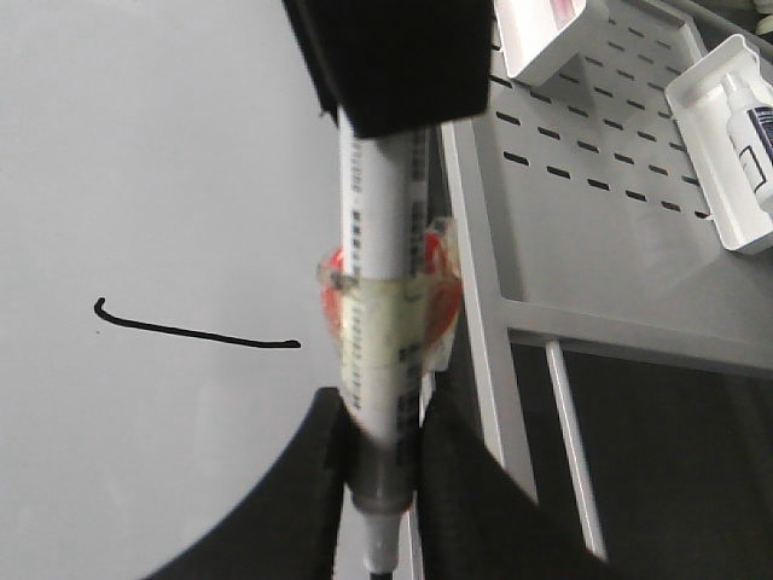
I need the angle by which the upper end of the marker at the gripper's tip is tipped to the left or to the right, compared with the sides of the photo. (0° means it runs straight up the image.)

Right by 1 degree

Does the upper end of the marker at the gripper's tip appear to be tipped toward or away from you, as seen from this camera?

Toward

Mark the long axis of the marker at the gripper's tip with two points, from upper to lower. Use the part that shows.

(385, 110) and (380, 577)

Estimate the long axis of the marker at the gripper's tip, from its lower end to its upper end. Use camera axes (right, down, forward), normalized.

x=0.01, y=-0.94, z=-0.34

